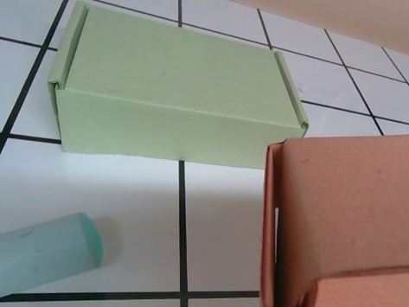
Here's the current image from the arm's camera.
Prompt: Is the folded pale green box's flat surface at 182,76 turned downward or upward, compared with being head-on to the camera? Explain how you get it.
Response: Normal (right, down, forward): x=0.20, y=-0.72, z=-0.67
Result: up

